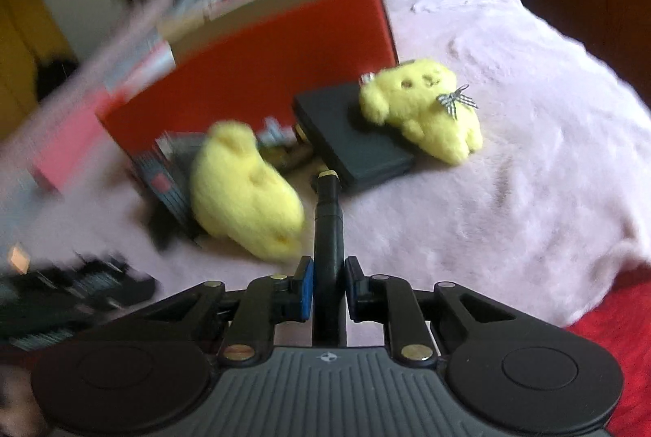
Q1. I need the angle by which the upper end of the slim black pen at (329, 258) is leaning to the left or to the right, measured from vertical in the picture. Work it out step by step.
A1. Ends: upper (329, 169); lower (328, 346)
Result: 0°

